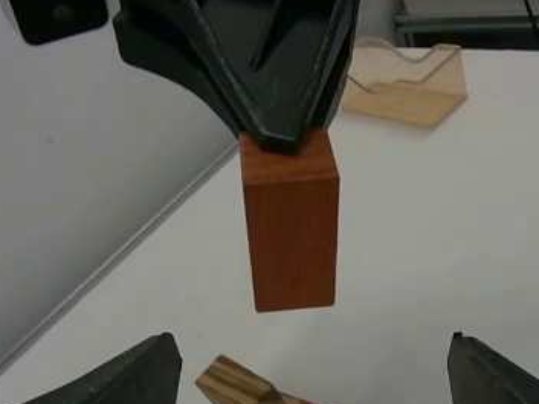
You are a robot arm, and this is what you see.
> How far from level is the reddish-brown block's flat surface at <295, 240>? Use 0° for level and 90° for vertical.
88 deg
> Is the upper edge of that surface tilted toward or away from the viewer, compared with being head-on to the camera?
toward
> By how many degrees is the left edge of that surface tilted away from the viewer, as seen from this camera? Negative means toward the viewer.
-6
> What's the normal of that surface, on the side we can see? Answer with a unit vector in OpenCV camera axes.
x=0.04, y=0.60, z=-0.80
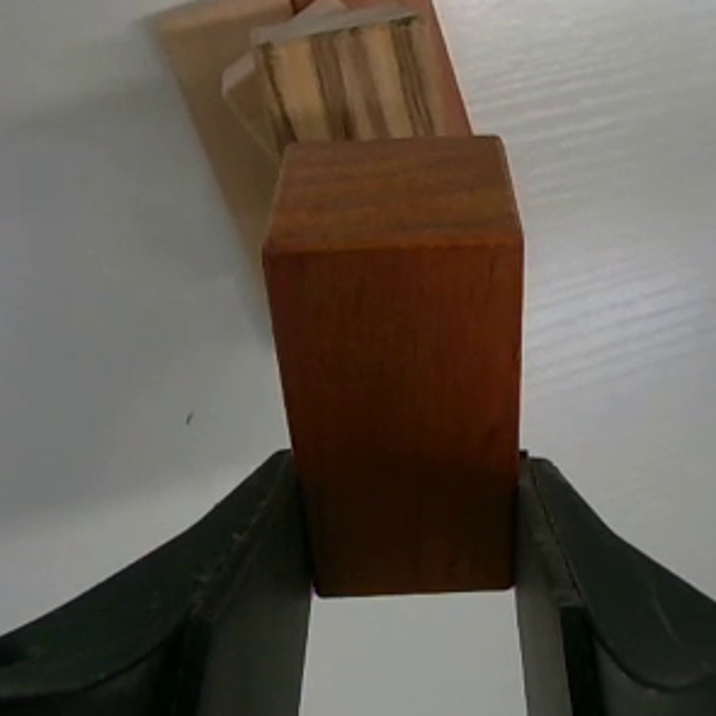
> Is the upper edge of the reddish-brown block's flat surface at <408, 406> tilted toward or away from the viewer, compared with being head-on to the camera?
toward
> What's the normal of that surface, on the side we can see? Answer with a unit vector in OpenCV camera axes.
x=-0.02, y=0.53, z=-0.84
